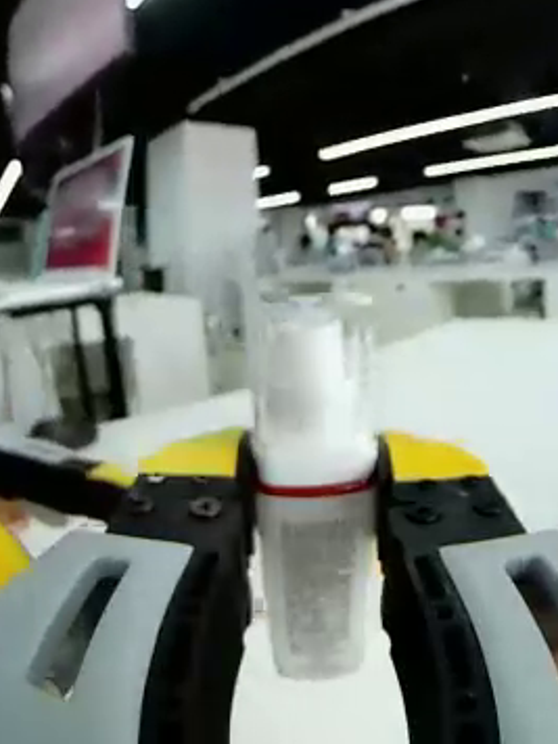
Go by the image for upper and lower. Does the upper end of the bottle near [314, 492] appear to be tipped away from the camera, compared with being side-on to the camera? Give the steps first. Ends: upper [306, 299]; lower [322, 678]
Axis, lower to upper (right, down, forward): [-0.04, -0.98, -0.18]
Result: no
